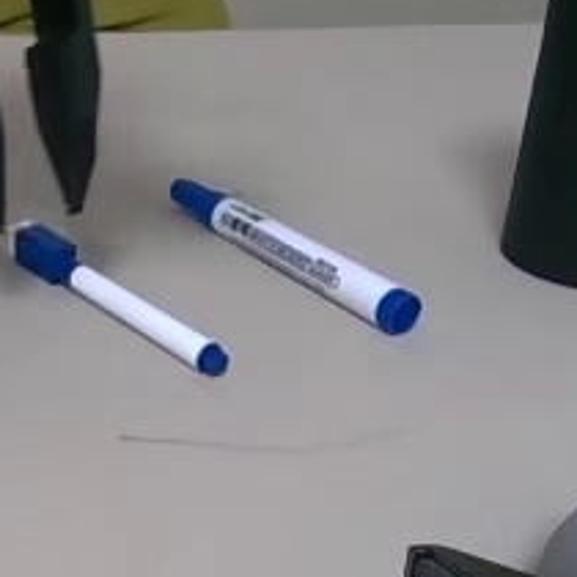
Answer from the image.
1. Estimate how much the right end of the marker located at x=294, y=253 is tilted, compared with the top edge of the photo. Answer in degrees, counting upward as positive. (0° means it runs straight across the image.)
-29
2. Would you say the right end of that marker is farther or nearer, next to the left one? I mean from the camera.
Nearer
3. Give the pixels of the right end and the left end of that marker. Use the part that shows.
x=418, y=321 and x=172, y=186
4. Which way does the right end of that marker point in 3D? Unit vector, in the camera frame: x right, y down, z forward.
x=0.63, y=0.38, z=-0.67
